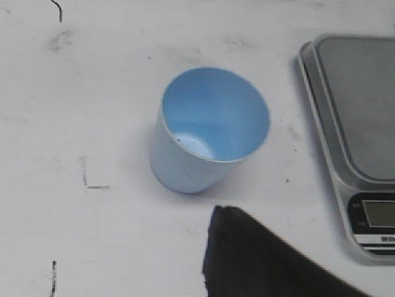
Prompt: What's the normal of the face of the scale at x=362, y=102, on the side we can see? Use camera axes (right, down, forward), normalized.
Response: (0.25, -0.44, -0.86)

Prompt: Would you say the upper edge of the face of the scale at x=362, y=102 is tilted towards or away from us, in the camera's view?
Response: Away

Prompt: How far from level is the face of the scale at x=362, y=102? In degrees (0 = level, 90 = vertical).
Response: 2°

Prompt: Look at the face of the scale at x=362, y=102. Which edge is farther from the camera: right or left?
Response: Right

